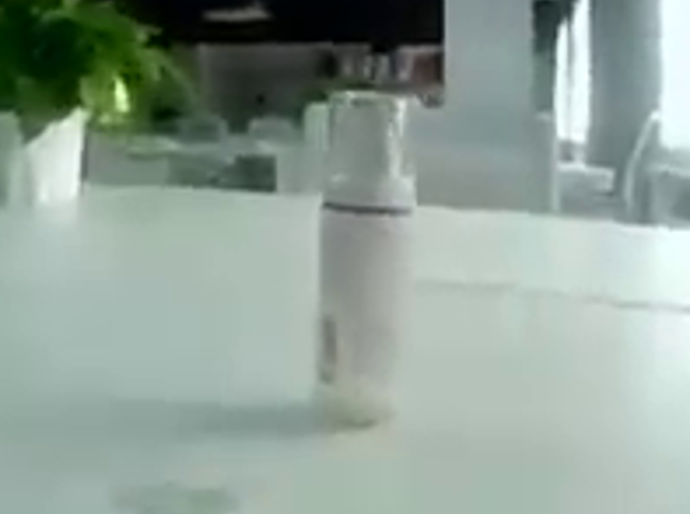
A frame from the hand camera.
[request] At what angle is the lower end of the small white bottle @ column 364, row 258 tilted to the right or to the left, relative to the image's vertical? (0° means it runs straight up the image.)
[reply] Left by 2 degrees.
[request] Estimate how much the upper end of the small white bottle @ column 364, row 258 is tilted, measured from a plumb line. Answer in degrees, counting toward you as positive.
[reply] -4
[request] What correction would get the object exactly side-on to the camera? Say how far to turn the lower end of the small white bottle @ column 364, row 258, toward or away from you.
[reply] Turn it toward me by 5 degrees.
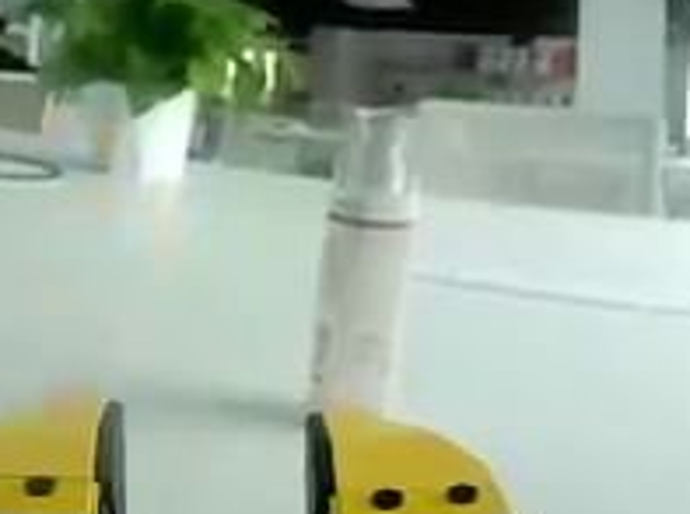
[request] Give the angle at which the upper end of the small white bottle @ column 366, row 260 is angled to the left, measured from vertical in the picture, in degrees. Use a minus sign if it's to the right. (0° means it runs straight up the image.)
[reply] -7
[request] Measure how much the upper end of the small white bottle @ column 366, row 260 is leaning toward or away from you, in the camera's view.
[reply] Toward by 8 degrees.
